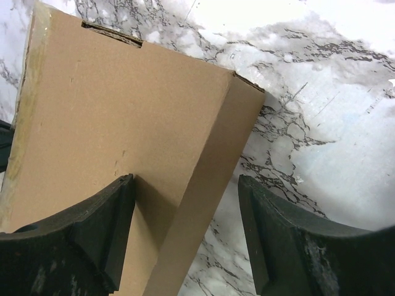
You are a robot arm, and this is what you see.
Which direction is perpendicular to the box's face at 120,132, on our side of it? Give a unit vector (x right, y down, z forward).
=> [-0.48, 0.07, -0.88]
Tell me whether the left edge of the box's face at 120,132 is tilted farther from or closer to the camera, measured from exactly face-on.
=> farther from the camera
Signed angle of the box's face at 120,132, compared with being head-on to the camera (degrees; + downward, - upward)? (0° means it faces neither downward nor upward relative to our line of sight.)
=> 2
